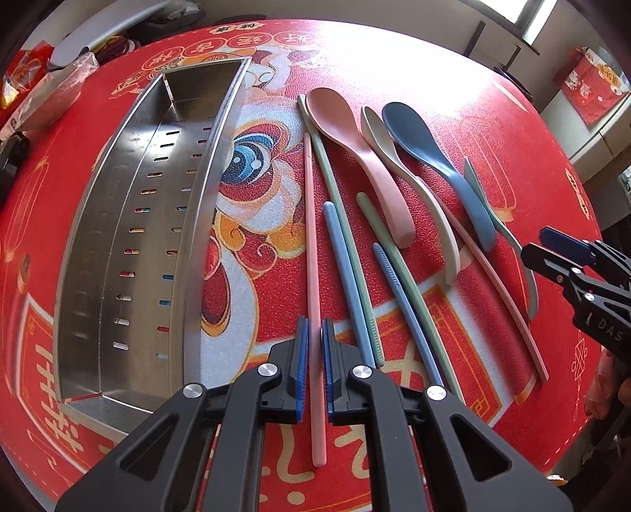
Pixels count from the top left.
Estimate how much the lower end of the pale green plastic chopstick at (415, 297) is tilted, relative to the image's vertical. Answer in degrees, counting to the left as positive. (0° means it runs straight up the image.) -26
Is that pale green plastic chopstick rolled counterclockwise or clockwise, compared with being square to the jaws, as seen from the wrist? CCW
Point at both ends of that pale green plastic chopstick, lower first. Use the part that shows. (460, 405) and (358, 193)
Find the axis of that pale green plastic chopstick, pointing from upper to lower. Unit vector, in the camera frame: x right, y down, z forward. [0.42, 0.87, -0.26]
